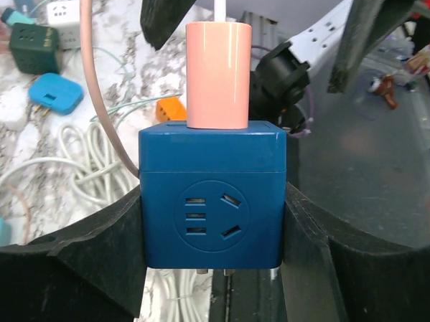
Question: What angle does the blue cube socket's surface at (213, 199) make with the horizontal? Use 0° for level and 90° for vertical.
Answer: 42°.

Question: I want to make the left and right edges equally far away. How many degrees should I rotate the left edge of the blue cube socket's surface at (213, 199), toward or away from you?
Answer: Turn it 3° toward me.

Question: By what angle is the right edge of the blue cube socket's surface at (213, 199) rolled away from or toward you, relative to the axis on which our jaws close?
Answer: 1° away.

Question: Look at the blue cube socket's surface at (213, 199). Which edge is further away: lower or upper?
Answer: Lower.

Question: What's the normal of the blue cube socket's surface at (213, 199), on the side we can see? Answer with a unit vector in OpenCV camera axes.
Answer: x=-0.05, y=0.19, z=-0.98

